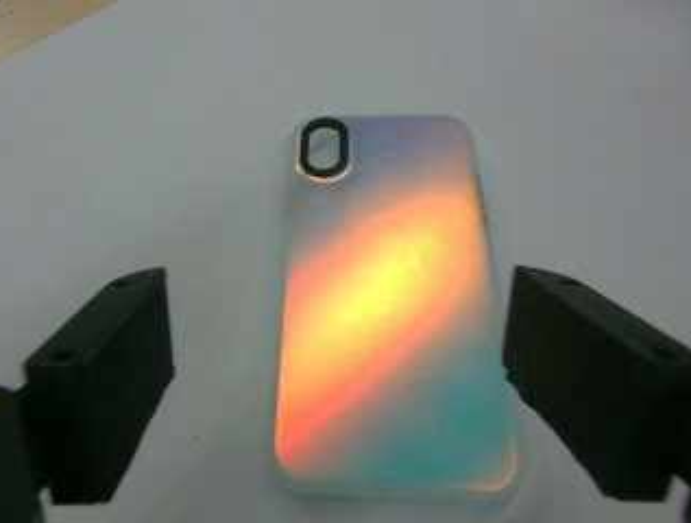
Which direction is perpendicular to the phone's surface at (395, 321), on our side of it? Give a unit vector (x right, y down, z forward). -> [0.04, -0.50, -0.86]
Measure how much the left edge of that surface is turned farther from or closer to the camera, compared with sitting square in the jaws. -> farther from the camera by 3°
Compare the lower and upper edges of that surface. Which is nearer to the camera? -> the lower edge
